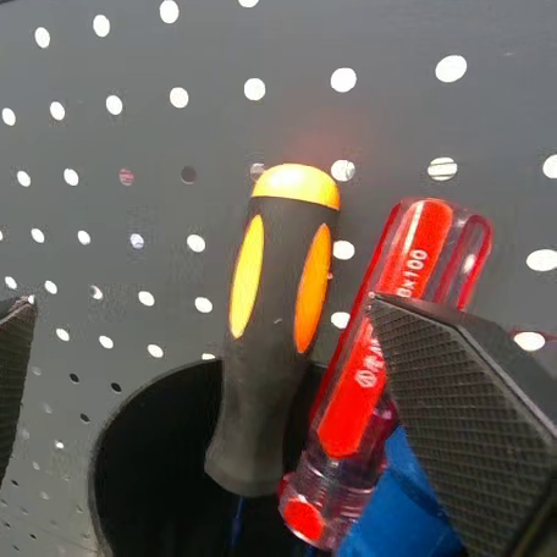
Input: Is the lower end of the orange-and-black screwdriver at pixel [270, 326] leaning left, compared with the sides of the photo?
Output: Yes
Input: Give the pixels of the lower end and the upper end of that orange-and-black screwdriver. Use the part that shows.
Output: [236, 494] and [302, 165]
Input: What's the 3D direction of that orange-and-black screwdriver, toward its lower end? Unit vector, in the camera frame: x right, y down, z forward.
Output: (-0.19, 0.98, 0.06)
